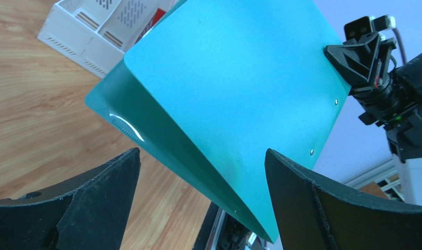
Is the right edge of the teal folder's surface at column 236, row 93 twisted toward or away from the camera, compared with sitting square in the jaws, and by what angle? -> Away by 36°.
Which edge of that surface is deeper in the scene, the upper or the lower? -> Upper.
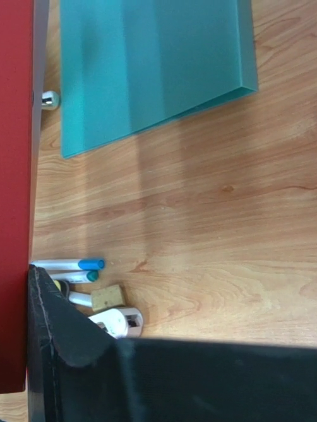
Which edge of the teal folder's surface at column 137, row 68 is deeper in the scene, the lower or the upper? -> Upper.
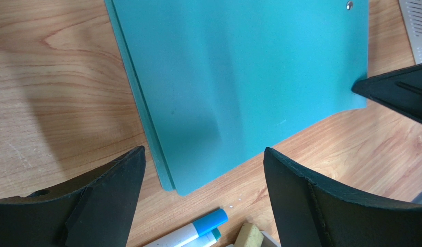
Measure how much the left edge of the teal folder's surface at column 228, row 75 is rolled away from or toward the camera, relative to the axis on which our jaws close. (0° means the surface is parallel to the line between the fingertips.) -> Toward by 27°.
